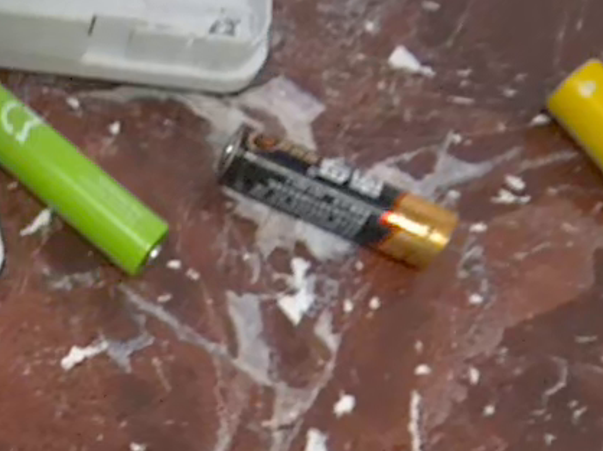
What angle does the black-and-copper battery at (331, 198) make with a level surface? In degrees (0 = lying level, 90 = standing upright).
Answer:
1 degree.
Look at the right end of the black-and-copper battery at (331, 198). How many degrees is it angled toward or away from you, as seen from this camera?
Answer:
Away by 11 degrees.
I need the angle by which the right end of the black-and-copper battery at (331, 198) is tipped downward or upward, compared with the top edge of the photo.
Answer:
Down by 22 degrees.
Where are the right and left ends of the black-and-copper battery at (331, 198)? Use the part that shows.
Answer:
(449, 244) and (220, 154)
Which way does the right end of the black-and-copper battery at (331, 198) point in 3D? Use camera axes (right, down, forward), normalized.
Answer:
[0.90, 0.40, 0.17]
